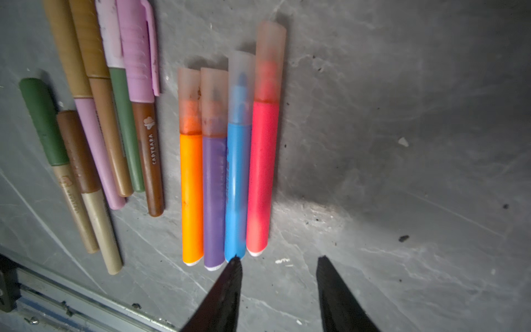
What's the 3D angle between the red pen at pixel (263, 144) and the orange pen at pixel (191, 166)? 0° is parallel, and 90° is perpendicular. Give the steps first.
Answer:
Ends: lower (256, 256); upper (272, 21)
Axis, upper to lower (right, down, forward): [-0.07, 0.95, 0.30]
Other ends: upper (189, 68); lower (193, 265)
Other axis, lower to upper: [0.09, -0.94, -0.32]
Result: 1 degree
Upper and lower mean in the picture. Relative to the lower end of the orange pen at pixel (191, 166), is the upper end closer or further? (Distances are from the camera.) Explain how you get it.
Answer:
Ends: upper (189, 68); lower (193, 265)
Axis, lower to upper (right, down, forward): [0.09, -0.94, -0.32]
Result: closer
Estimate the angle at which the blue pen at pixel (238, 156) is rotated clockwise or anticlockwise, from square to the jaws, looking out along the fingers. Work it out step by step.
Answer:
Ends: upper (243, 51); lower (234, 260)
Axis, lower to upper (right, down, forward): [0.08, -0.96, -0.29]
Fingers: [0.05, -0.47, 0.88]
Result: 6 degrees clockwise
